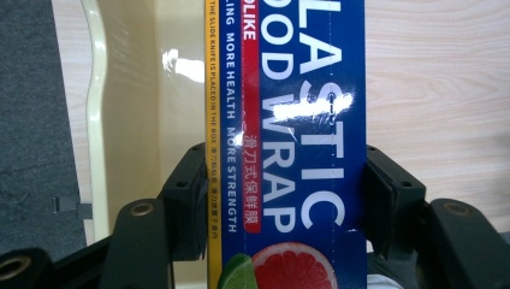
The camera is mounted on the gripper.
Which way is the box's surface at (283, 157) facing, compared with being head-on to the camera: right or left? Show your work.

Normal (right, down, forward): x=0.08, y=-0.03, z=-1.00
Result: right

